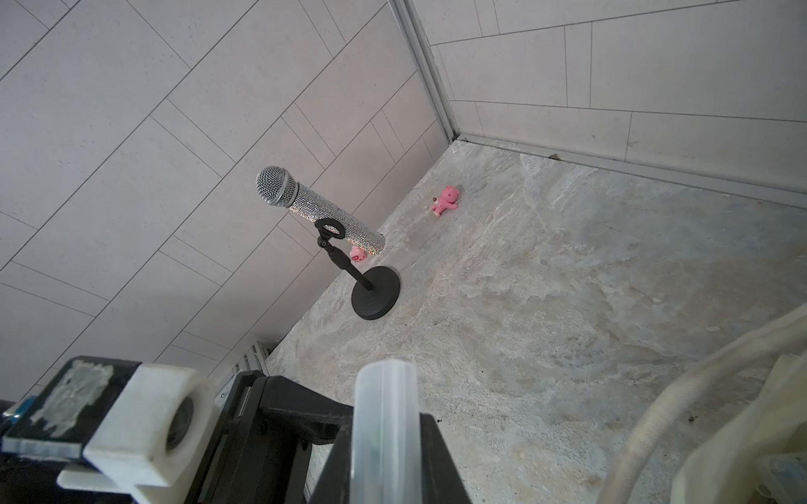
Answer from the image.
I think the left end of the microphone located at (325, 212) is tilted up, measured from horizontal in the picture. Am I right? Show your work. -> Ends: left (258, 174); right (384, 246)
Result: Yep.
